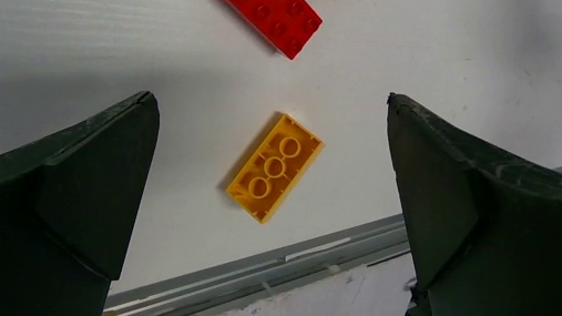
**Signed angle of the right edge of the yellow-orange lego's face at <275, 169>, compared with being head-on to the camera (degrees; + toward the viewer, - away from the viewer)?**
17

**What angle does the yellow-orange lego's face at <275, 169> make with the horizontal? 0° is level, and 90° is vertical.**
60°.

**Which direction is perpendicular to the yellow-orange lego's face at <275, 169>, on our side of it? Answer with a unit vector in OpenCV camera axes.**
(-0.28, -0.08, -0.96)

